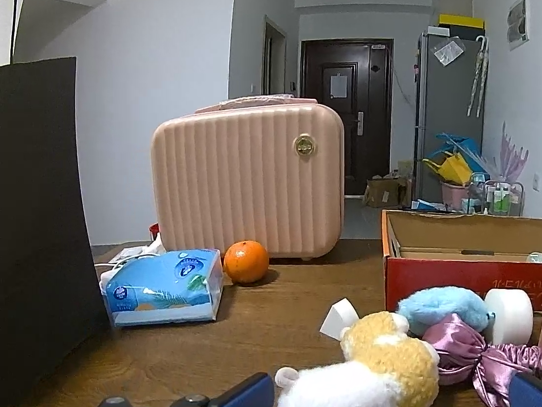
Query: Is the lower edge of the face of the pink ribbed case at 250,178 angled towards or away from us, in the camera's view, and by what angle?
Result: away by 8 degrees
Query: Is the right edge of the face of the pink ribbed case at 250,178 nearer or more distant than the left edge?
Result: nearer
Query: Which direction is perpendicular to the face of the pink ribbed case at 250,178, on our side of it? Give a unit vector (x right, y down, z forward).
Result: (-0.24, 0.20, -0.95)
